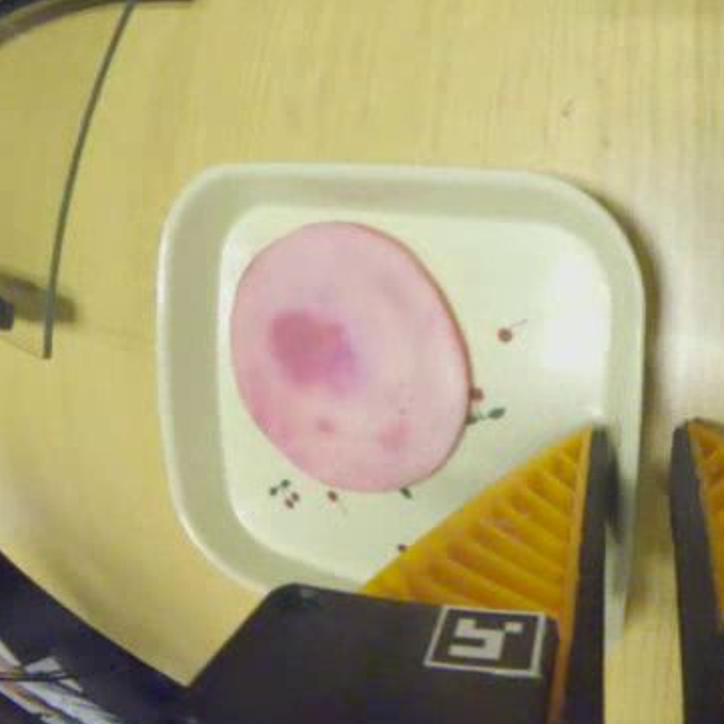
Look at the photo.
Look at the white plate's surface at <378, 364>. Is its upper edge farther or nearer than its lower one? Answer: Nearer
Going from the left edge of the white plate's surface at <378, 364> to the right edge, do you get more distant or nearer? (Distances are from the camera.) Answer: Nearer
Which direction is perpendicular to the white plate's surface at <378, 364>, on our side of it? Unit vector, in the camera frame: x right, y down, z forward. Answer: x=-0.54, y=0.13, z=-0.83
